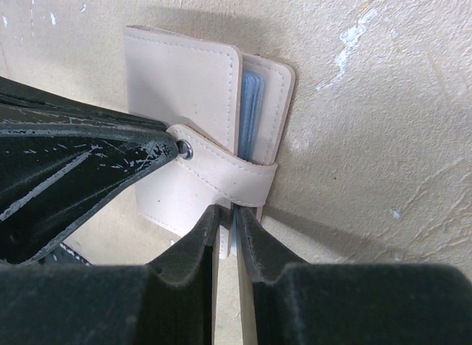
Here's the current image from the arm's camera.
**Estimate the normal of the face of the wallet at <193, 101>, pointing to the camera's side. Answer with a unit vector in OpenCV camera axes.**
x=-0.53, y=0.39, z=-0.75

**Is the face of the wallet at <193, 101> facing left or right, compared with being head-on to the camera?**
left

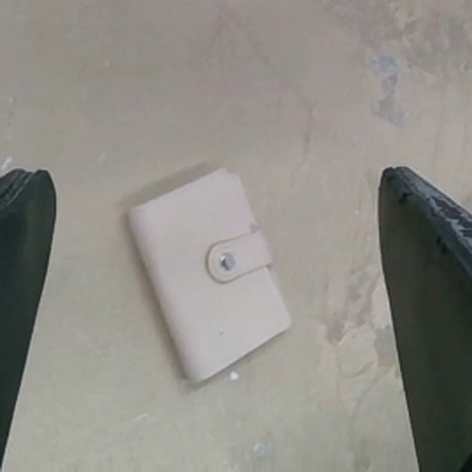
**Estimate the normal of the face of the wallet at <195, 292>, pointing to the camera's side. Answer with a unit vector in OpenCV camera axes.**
x=0.46, y=-0.10, z=-0.88

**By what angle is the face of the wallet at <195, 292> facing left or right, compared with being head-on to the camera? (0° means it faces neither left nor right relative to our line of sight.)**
right by 24°

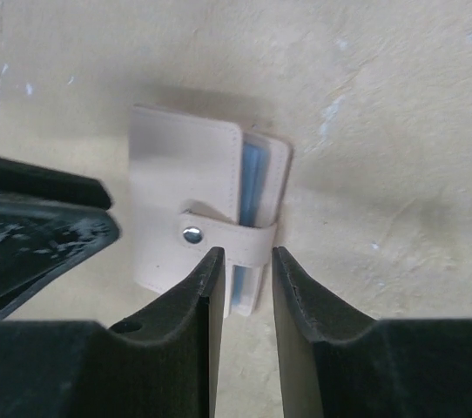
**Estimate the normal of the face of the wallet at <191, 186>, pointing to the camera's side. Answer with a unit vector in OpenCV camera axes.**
x=-0.43, y=0.31, z=-0.84

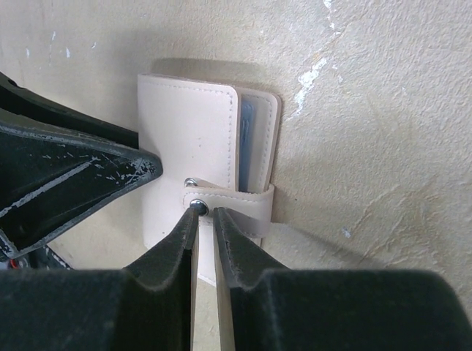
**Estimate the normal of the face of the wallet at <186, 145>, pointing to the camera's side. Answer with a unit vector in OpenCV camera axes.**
x=-0.57, y=0.27, z=-0.77

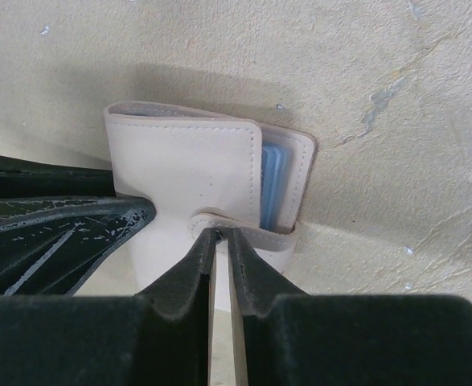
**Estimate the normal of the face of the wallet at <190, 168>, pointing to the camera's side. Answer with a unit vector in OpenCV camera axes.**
x=-0.18, y=0.51, z=-0.84

